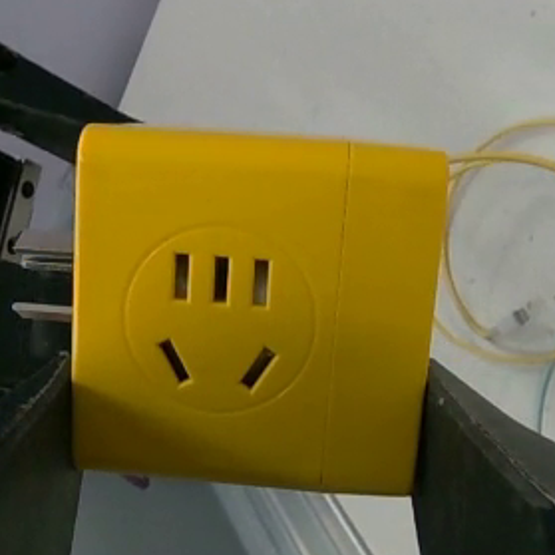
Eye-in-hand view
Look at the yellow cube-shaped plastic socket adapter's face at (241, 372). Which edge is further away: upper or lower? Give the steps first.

Normal (right, down, forward): (-0.01, 0.16, -0.99)
Result: the lower edge

